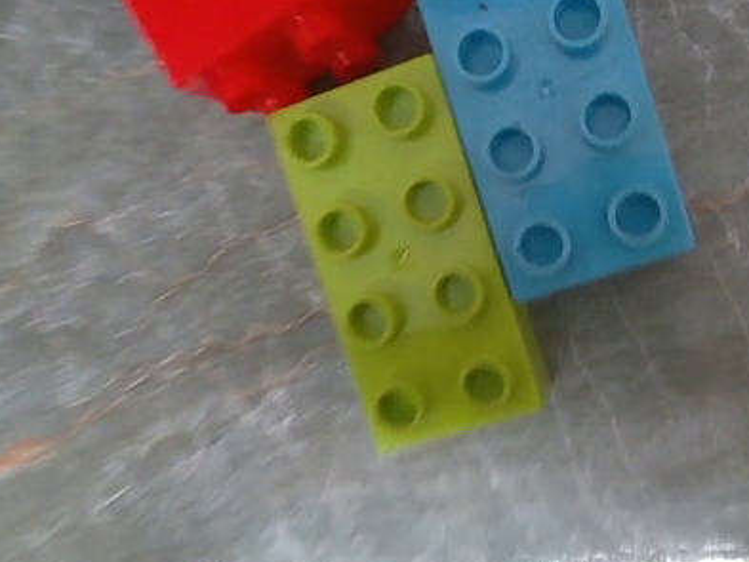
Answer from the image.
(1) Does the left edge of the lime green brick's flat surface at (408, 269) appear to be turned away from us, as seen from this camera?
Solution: yes
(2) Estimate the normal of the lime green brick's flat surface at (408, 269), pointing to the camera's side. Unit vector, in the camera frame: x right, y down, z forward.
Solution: [-0.30, 0.09, -0.95]
